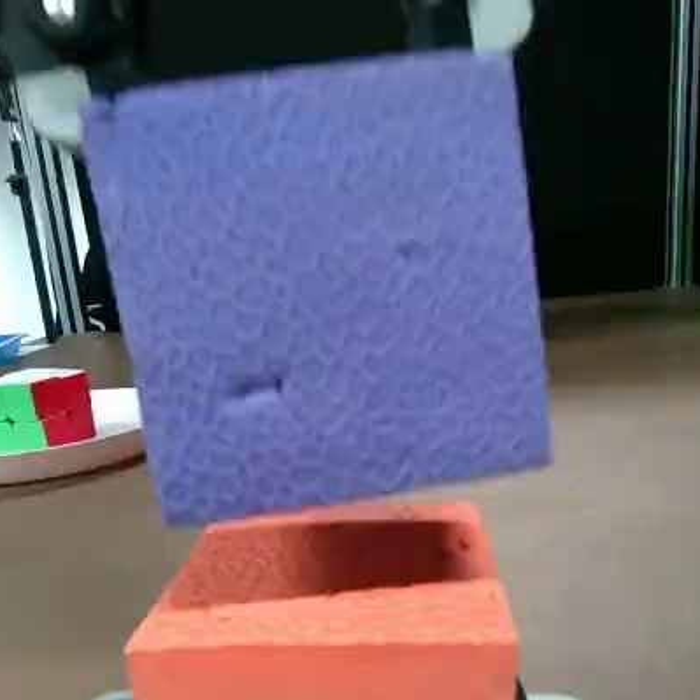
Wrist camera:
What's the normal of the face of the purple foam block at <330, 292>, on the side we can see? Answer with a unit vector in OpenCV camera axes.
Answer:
x=0.02, y=0.06, z=-1.00
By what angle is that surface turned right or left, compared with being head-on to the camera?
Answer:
0 degrees.
